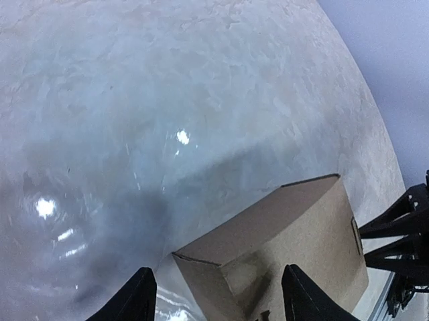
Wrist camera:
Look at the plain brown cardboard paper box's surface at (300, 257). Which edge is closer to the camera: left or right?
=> The left edge
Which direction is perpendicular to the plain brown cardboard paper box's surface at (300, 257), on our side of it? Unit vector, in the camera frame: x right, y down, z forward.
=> (0.48, -0.22, -0.85)
